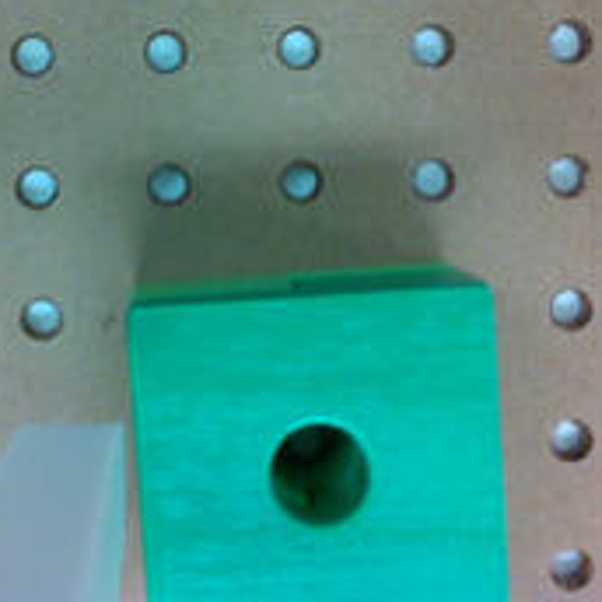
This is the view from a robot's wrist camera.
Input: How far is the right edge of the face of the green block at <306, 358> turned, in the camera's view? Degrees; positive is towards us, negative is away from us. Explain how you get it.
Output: Normal (right, down, forward): [0.11, 0.16, -0.98]
Result: -6
